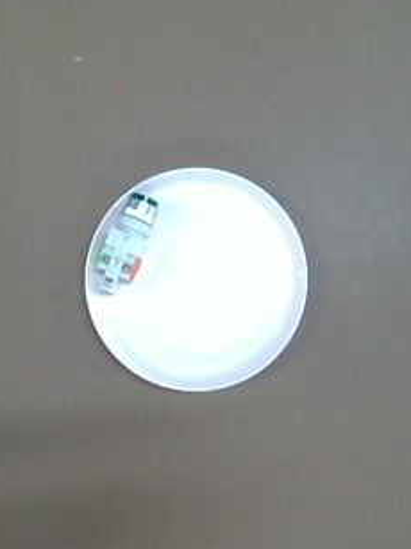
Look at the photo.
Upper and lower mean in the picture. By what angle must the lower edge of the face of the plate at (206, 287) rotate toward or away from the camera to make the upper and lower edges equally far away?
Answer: turn it away from the camera by 2 degrees
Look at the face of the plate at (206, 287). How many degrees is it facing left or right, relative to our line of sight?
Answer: right by 1 degree
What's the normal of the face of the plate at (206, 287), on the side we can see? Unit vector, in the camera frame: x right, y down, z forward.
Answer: (0.01, -0.05, -1.00)
